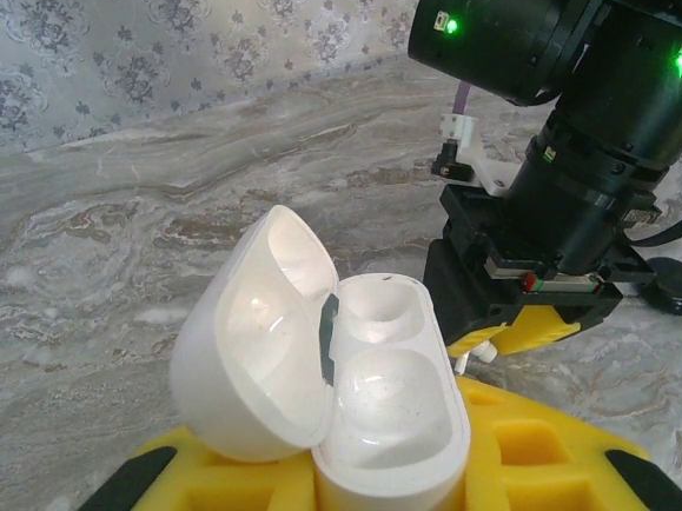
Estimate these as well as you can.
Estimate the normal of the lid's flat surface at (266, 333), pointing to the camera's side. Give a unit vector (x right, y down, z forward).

[0.70, -0.58, -0.42]

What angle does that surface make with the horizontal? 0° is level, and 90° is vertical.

44°

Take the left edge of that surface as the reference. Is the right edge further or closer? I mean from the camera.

Further

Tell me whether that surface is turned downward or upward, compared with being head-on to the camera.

Up

